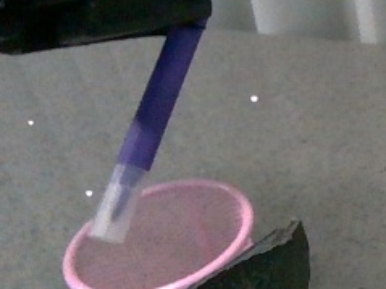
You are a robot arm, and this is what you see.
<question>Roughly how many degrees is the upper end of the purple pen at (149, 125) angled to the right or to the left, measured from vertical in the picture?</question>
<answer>21 degrees right</answer>
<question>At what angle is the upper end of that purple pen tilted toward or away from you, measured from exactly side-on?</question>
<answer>16 degrees toward</answer>
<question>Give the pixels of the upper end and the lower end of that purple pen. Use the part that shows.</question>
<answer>(191, 17) and (105, 240)</answer>
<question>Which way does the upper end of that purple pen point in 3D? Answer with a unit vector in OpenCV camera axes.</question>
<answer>[0.31, -0.91, -0.28]</answer>
